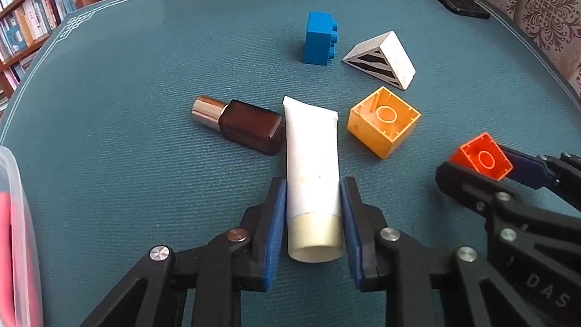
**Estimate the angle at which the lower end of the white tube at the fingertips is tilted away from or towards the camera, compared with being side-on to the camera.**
Towards by 36°

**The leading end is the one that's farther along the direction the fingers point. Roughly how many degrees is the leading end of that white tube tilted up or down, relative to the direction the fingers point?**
Up by 30°

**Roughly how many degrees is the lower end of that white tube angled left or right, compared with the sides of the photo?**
Right by 3°

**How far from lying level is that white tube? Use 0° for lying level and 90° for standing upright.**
5°

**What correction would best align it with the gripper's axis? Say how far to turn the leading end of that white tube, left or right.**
Turn it right by 3°

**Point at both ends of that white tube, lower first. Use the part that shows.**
(317, 263) and (307, 95)

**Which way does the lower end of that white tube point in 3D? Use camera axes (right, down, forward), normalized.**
(-0.01, 0.81, -0.58)

